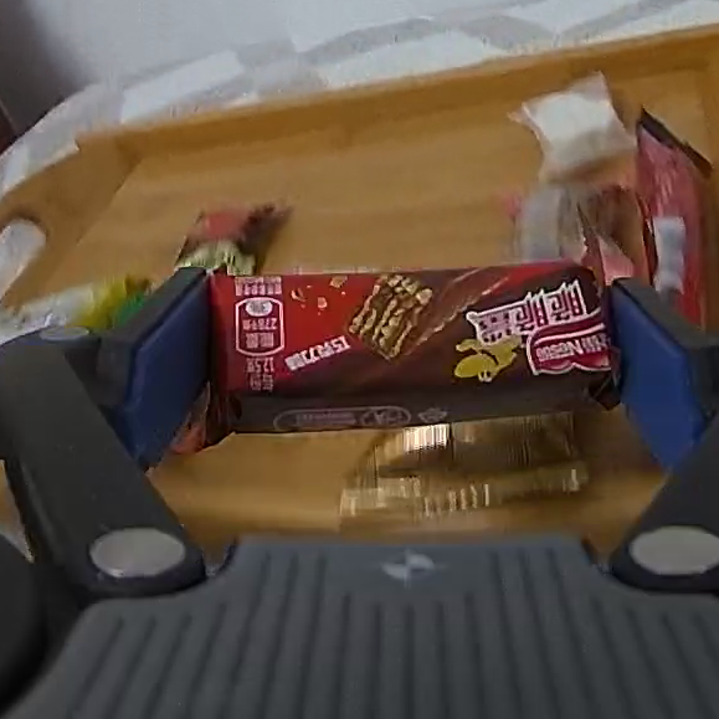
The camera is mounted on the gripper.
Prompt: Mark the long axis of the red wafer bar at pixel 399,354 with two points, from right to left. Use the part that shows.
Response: 614,335 and 184,362

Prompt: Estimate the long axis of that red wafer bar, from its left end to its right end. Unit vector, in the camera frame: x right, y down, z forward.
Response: (0.99, -0.06, 0.08)

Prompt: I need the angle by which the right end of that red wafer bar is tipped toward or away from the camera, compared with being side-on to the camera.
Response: Away from the camera by 8 deg

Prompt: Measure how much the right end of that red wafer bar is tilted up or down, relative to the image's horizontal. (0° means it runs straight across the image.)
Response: Up by 4 deg

